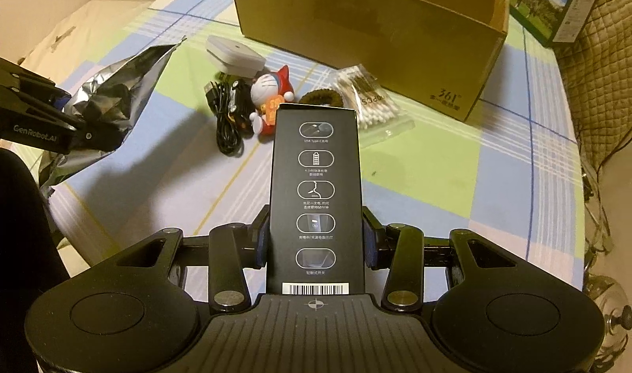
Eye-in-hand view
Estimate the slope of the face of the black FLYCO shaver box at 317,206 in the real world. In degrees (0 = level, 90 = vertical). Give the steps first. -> Normal (right, down, forward): [0.02, -0.35, -0.94]
Up: [-0.01, -0.45, -0.89]
Result: 6 deg.
